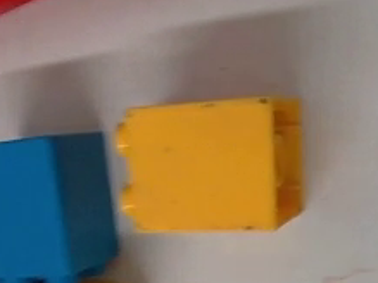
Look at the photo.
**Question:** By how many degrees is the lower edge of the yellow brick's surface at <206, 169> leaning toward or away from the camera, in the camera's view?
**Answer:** 4 deg away

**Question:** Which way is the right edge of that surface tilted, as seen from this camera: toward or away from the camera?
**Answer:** toward

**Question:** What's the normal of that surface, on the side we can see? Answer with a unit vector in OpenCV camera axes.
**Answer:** x=-0.36, y=0.03, z=-0.93

